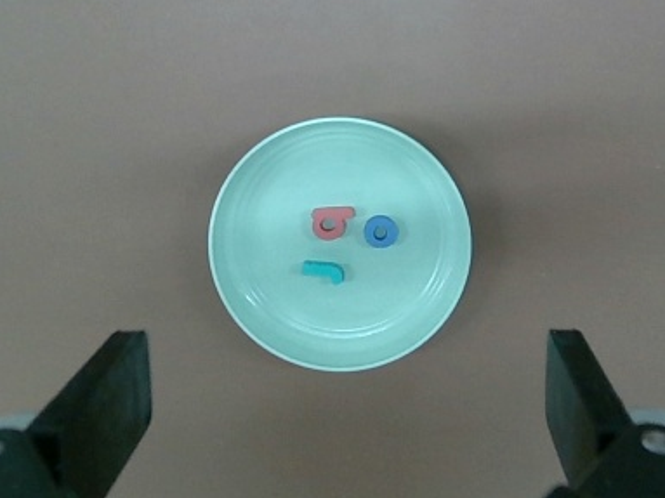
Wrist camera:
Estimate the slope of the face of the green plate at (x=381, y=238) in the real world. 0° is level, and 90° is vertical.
1 degree
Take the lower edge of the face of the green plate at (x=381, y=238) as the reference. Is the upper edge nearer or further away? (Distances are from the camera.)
nearer
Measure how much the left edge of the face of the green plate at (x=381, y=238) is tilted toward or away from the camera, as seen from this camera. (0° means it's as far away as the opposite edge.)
away by 1 degree
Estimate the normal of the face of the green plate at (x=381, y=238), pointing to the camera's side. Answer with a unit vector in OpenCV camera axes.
x=-0.09, y=0.31, z=-0.95
